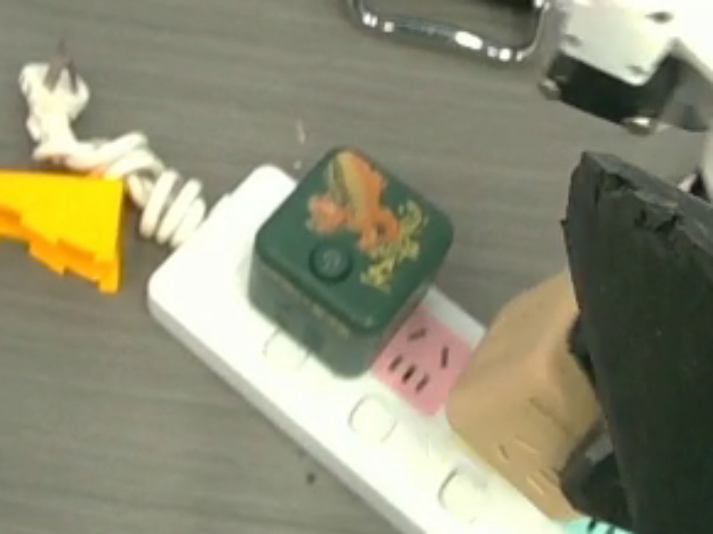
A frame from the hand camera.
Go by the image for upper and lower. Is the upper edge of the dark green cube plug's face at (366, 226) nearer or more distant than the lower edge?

More distant.

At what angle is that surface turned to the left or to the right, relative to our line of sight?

Right by 9°.

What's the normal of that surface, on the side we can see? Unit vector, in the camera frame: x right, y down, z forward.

(0.14, -0.35, -0.93)

